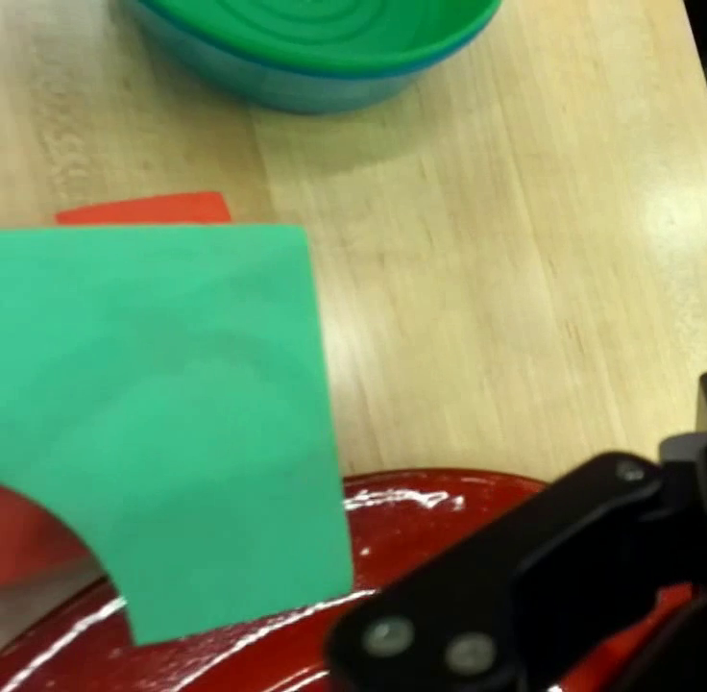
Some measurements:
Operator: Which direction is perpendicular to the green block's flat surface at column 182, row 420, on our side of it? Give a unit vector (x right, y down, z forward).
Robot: x=0.14, y=-0.15, z=-0.98
